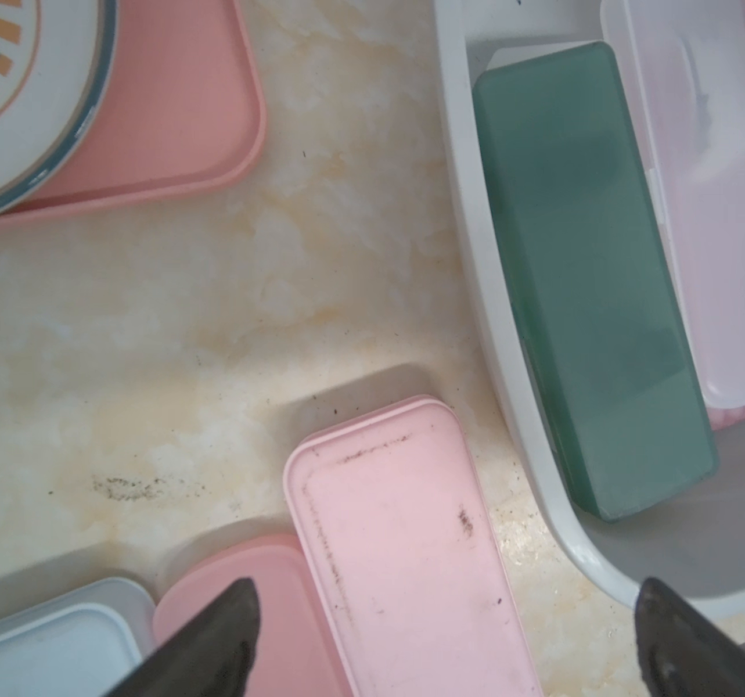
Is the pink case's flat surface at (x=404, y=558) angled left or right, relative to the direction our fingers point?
right
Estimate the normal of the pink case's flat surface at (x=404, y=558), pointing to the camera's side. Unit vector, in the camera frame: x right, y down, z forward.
[0.03, -0.02, -1.00]
